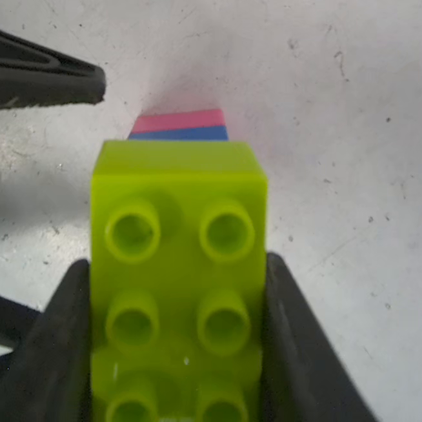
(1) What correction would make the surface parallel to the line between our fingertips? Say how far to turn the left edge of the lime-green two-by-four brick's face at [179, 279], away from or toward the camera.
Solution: turn it away from the camera by 1°
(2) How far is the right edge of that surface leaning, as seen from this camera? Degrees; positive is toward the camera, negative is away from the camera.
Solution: -2
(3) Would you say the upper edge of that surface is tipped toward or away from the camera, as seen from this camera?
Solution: toward
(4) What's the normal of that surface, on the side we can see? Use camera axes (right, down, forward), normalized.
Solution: [0.09, 0.37, -0.92]
